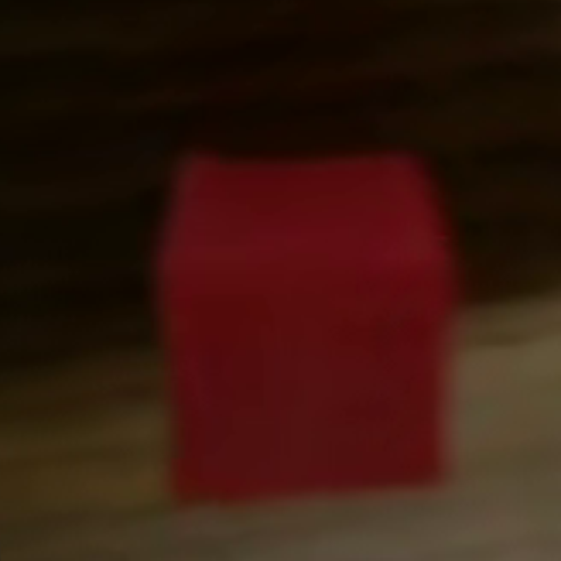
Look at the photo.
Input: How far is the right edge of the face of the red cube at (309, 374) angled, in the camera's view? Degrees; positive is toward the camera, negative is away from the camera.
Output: -5
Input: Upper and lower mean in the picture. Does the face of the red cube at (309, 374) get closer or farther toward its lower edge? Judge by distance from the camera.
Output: farther
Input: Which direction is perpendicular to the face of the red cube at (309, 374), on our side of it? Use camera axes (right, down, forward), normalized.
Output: (0.05, 0.42, -0.91)
